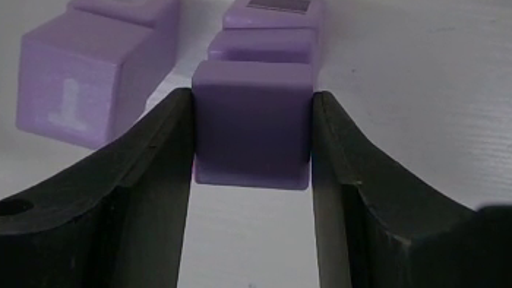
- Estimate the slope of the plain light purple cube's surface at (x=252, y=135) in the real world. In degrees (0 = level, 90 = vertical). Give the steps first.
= Normal (right, down, forward): [-0.14, 0.47, -0.87]
Up: [-0.18, 0.48, -0.86]
Result: 3°
